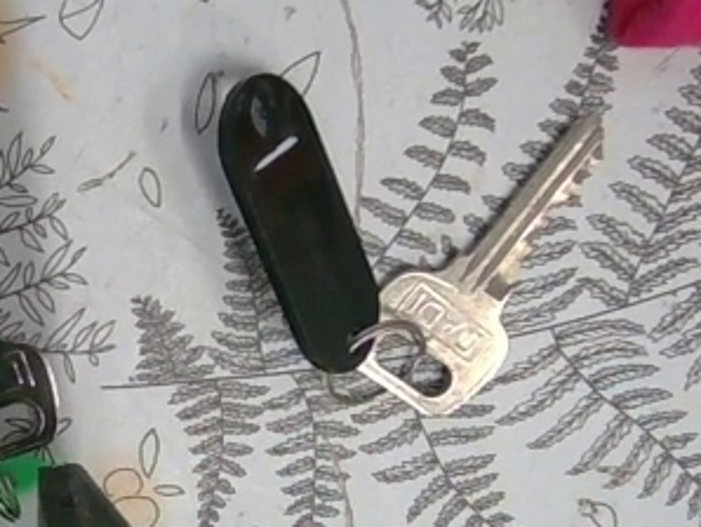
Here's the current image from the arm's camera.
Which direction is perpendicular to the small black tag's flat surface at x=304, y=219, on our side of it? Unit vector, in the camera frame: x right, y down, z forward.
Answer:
x=0.75, y=-0.07, z=-0.65
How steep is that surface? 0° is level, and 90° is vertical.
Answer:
31°.
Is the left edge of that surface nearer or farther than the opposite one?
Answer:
Nearer.
